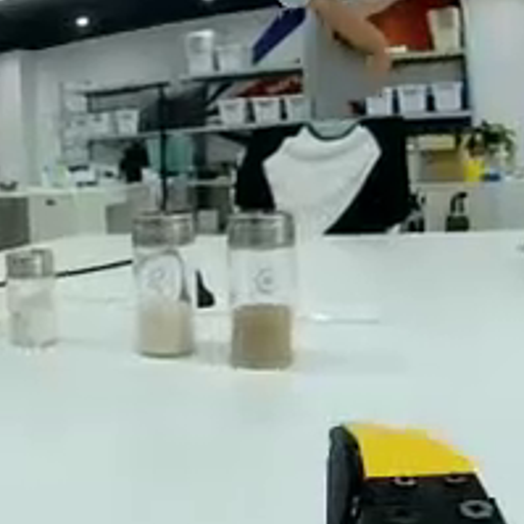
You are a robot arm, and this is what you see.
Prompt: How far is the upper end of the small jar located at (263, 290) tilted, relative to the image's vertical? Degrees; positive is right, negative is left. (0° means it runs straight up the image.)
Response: 0

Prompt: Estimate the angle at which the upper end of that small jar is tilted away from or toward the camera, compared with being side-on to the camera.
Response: Toward the camera by 13°.

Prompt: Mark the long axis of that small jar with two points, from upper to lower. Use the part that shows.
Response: (262, 213) and (262, 367)

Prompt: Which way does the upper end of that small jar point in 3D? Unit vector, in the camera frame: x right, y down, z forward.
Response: (-0.02, -0.99, -0.17)

